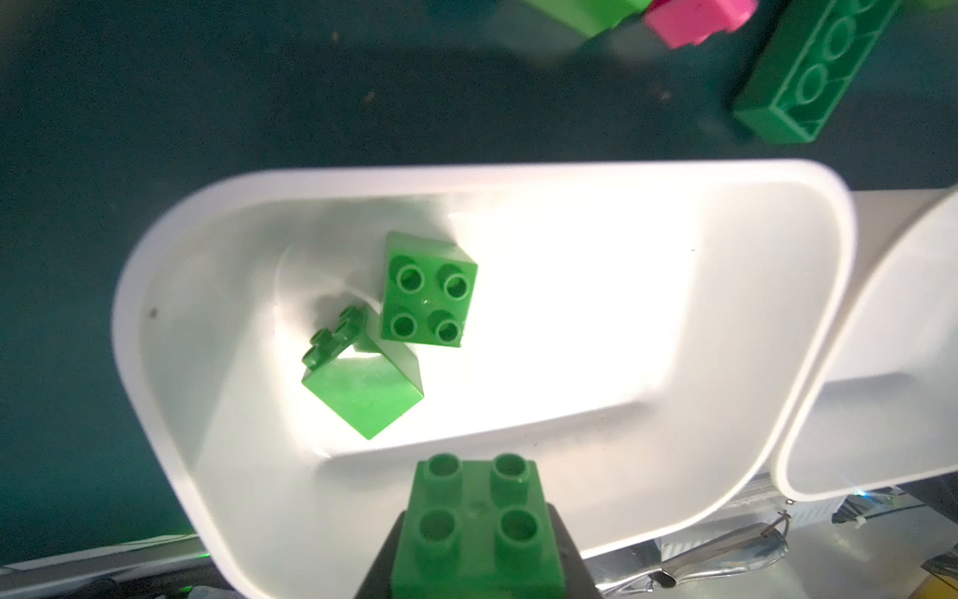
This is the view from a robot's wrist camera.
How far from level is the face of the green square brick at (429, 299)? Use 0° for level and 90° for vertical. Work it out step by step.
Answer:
Normal (right, down, forward): (0.20, 0.36, -0.91)
Up: (0.23, 0.36, -0.90)
Result: 2 degrees
